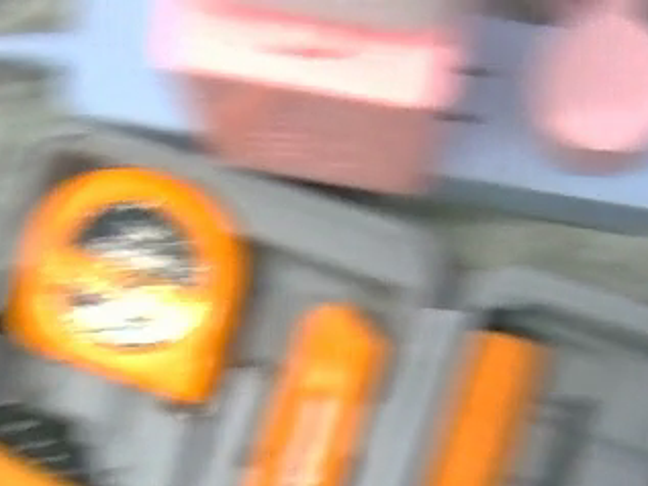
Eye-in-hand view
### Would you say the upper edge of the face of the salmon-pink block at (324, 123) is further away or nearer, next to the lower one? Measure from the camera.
nearer

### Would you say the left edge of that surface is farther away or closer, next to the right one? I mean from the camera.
farther away

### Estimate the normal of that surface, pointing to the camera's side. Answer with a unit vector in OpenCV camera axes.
x=-0.16, y=0.96, z=-0.24

